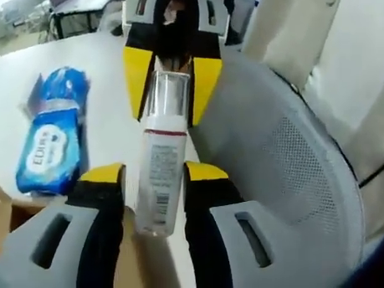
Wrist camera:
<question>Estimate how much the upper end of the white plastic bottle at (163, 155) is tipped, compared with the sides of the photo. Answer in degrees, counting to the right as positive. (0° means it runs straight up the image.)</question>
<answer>7</answer>
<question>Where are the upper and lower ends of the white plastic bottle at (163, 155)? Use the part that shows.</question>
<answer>(171, 72) and (152, 235)</answer>
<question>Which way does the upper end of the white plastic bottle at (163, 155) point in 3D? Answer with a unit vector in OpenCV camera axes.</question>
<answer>(0.09, -0.99, -0.05)</answer>
